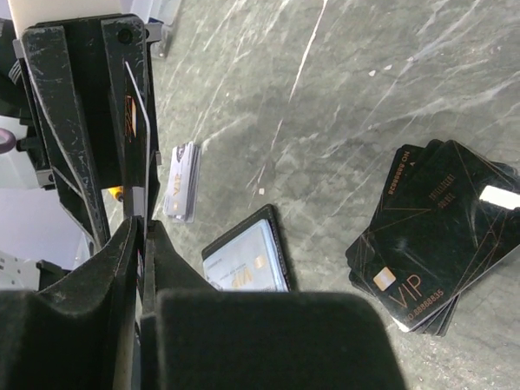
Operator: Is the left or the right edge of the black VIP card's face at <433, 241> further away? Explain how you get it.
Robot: Normal (right, down, forward): [-0.78, -0.16, -0.61]
Result: The left edge.
